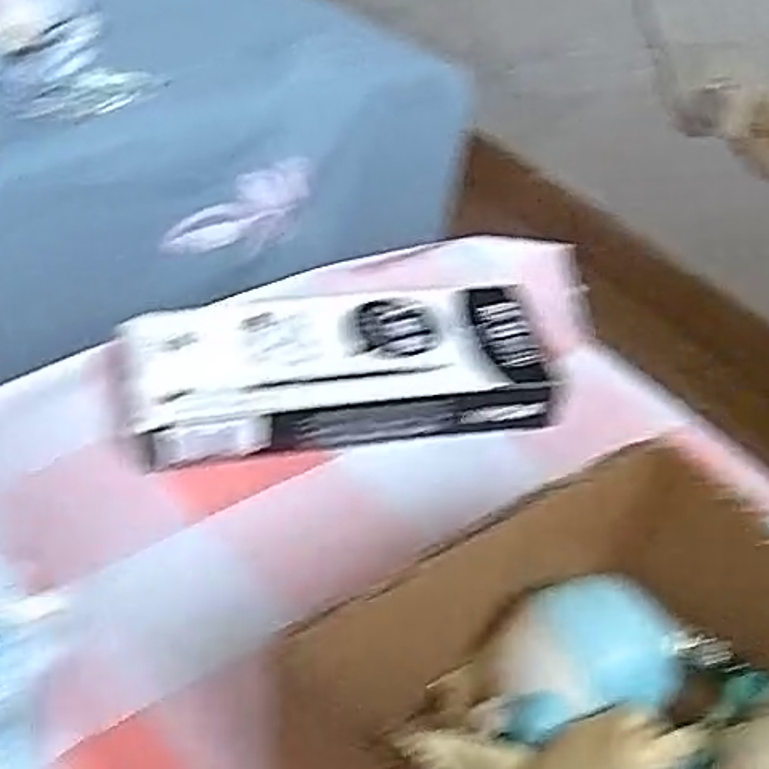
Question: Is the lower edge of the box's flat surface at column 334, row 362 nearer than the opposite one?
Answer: yes

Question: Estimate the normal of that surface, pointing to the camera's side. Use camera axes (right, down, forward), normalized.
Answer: (0.09, -0.76, -0.64)

